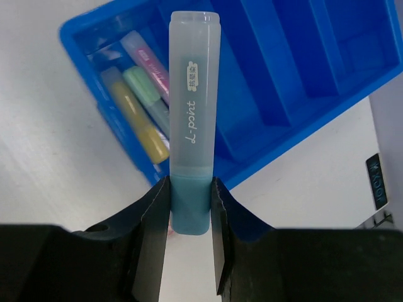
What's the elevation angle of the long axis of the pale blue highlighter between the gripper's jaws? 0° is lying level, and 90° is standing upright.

7 degrees.

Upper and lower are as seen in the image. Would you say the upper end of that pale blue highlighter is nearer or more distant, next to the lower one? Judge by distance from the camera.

Nearer.

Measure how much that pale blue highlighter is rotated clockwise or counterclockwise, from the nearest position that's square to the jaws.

CW by 2 degrees.

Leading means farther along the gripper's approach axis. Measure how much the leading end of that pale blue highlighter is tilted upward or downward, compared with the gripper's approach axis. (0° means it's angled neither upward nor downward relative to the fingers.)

Up by 57 degrees.

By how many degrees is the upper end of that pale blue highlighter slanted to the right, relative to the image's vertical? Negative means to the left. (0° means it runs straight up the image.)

2

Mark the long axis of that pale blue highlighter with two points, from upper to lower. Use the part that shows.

(196, 11) and (189, 234)

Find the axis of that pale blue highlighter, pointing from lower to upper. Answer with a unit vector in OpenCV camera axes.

(0.04, -0.96, -0.29)

